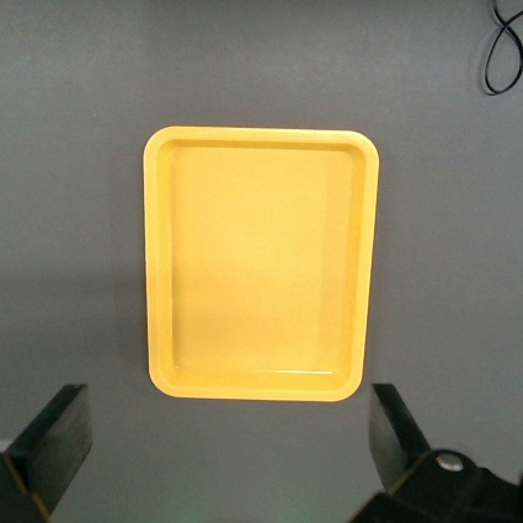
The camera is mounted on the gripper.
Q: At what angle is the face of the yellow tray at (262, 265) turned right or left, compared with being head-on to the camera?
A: 0°.
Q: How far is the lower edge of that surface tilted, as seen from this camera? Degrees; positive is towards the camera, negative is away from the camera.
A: -16
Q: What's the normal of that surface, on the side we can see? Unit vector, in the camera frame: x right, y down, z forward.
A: (0.00, 0.27, -0.96)
